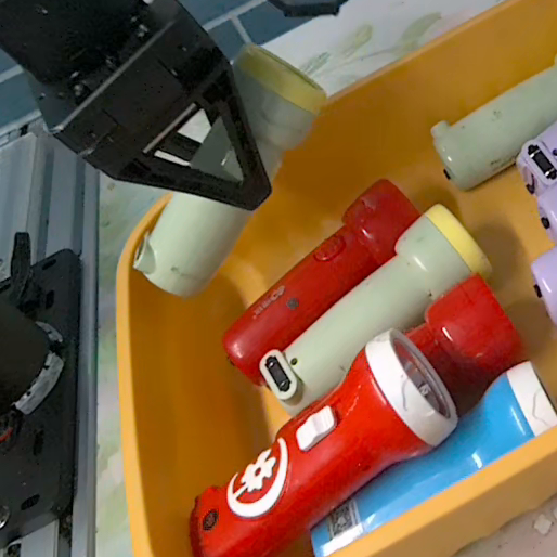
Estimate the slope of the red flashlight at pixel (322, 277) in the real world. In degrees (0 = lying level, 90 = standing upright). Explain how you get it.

Ends: left (231, 361); right (408, 198)
Axis, right to left (right, down, forward): (-0.75, 0.65, 0.11)
Up: (-0.46, -0.60, -0.66)
Result: 7°

